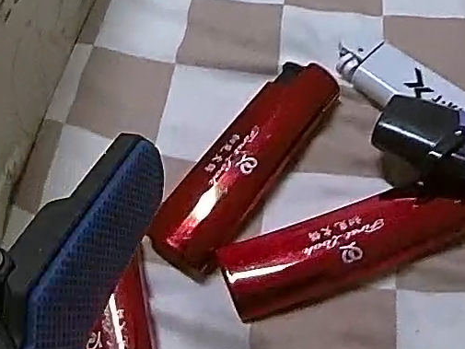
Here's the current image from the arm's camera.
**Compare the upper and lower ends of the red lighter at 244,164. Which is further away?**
Upper

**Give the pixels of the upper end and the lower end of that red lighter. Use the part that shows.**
325,69 and 164,258

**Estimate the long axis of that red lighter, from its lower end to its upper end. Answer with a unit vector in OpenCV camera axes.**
[0.63, -0.74, 0.26]

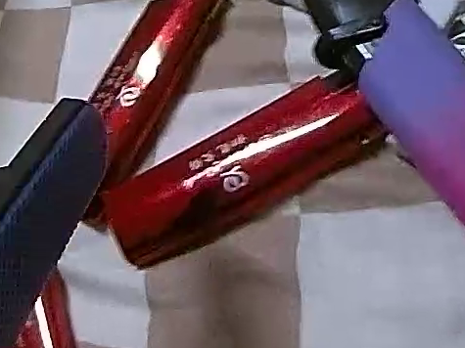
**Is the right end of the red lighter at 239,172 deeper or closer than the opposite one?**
Closer

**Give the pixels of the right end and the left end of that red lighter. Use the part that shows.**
363,94 and 114,243

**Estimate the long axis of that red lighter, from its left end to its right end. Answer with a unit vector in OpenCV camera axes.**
[0.84, -0.52, -0.18]

